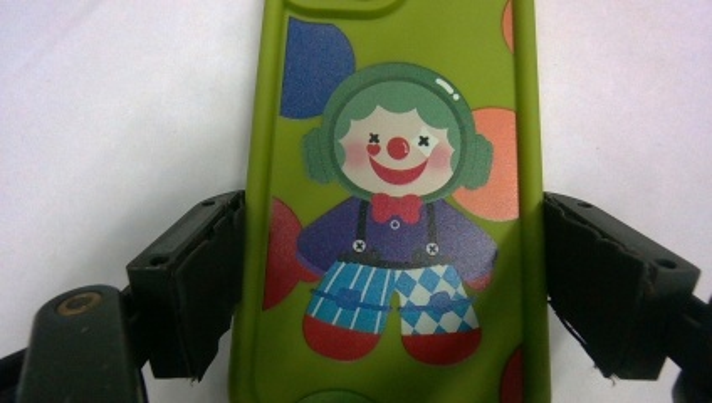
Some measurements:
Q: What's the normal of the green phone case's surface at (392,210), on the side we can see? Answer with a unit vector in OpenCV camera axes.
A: (0.01, -0.17, -0.98)
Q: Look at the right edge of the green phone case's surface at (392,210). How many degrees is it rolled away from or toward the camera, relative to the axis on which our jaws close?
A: 0°
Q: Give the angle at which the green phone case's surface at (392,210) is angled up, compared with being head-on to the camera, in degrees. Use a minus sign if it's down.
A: 9
